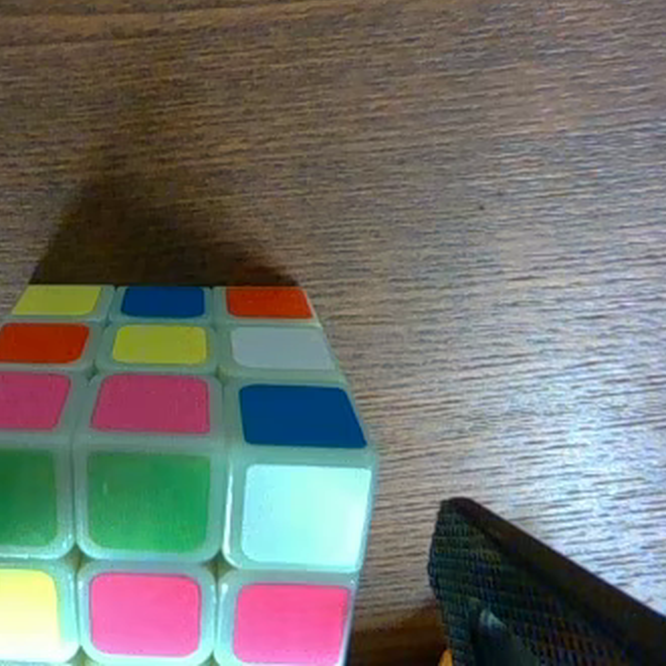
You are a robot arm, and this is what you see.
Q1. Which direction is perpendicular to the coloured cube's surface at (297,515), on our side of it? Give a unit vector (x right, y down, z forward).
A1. (0.17, 0.35, -0.92)

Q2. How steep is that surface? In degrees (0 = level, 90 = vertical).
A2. 3 deg

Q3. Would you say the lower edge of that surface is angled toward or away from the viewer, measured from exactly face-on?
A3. Away

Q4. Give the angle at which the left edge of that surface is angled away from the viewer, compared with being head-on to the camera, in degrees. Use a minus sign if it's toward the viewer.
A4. -7

